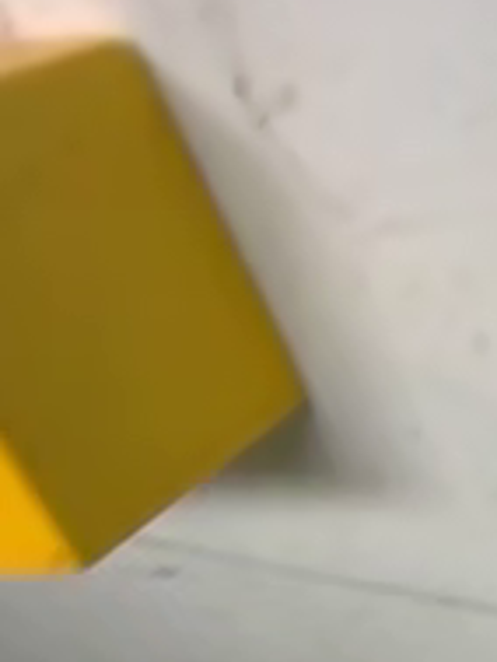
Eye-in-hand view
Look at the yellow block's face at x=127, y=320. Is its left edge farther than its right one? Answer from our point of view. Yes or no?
no
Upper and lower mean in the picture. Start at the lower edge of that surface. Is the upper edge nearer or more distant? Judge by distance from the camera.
more distant
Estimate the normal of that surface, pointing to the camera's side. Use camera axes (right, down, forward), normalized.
(0.78, -0.12, -0.61)
